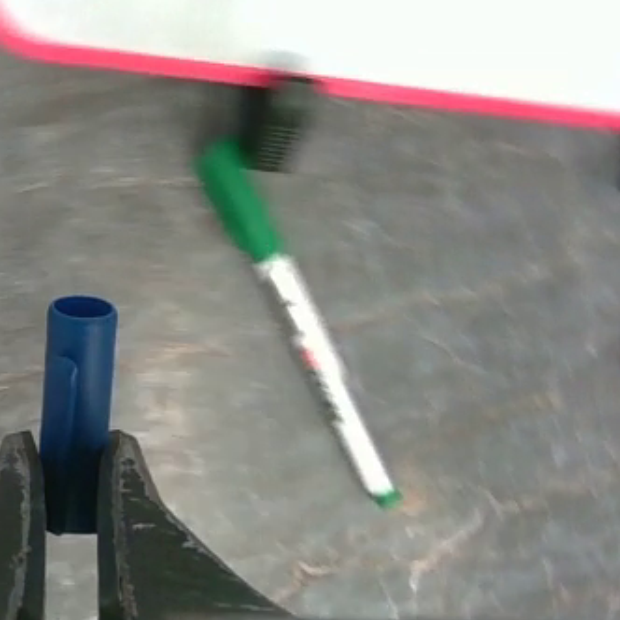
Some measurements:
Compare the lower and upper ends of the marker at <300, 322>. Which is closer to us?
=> Upper.
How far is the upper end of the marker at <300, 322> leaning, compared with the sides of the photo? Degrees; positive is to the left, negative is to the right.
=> 26
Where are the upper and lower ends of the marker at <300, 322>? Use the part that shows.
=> <213, 145> and <391, 506>
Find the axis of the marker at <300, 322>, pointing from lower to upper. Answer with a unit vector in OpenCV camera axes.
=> [-0.41, -0.86, -0.31]
